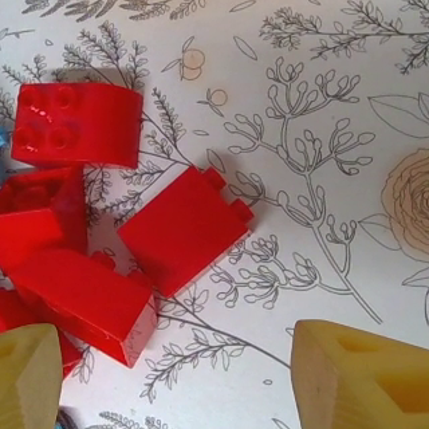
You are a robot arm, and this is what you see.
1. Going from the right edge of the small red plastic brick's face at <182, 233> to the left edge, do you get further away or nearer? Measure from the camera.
Further away
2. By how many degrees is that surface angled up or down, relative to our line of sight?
4° up
